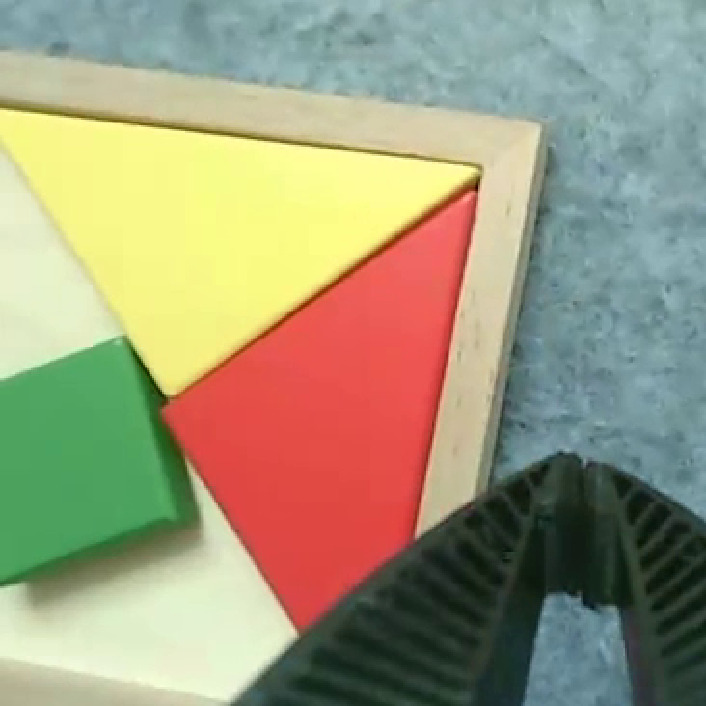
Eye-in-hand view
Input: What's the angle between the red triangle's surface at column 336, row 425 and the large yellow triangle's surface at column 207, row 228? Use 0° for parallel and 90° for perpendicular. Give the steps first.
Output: Normal (right, down, forward): (-0.34, -0.09, -0.94)
Other normal: (-0.37, -0.11, -0.92)
Result: 2 deg.
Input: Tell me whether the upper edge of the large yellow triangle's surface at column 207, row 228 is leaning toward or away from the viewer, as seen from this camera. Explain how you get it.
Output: Normal (right, down, forward): (-0.37, -0.11, -0.92)
Result: Away from the viewer.
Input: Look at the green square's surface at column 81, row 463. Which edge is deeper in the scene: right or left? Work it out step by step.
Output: Normal (right, down, forward): (-0.39, -0.11, -0.91)
Result: The left edge.
